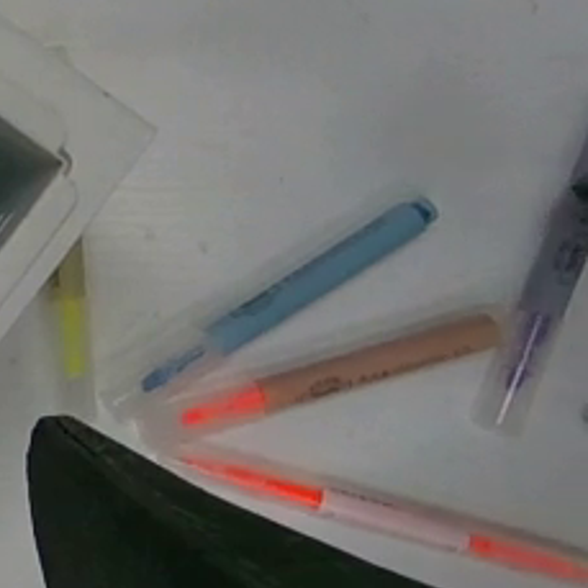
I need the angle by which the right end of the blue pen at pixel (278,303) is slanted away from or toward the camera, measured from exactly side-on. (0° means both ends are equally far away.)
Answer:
13° away
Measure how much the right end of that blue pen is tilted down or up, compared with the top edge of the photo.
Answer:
32° up
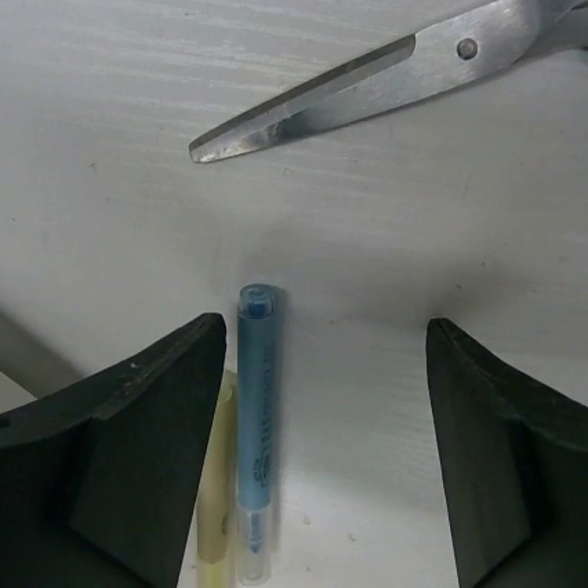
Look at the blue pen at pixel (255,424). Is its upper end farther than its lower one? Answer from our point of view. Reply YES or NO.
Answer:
NO
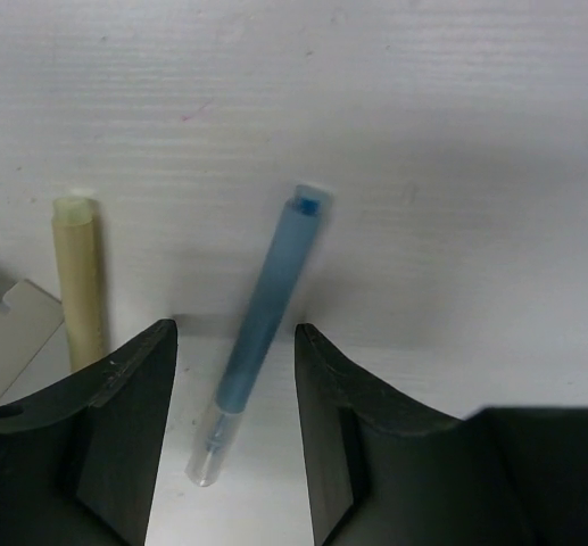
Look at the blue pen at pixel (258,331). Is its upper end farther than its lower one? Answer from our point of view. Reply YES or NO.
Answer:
NO
